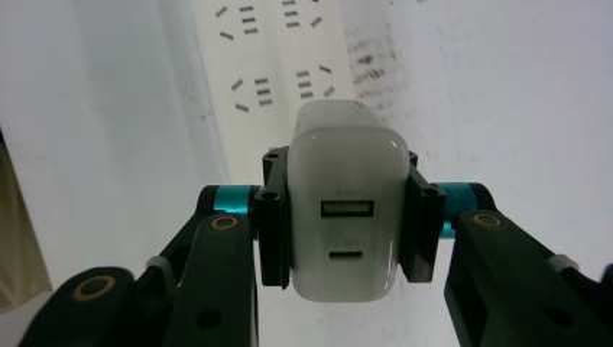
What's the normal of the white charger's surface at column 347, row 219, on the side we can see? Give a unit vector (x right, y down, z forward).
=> [0.03, 0.28, -0.96]
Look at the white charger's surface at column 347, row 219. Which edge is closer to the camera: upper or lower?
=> Upper.
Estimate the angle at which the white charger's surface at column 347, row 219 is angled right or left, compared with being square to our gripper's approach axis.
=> Right by 1°.
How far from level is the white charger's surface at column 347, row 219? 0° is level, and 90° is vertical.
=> 12°.
